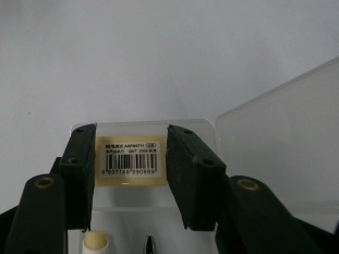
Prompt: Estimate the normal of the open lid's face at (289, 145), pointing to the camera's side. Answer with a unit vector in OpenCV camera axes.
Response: (0.12, -0.33, -0.94)

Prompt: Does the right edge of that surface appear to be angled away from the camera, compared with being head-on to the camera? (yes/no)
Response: yes

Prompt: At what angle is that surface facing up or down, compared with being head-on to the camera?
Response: up by 18 deg

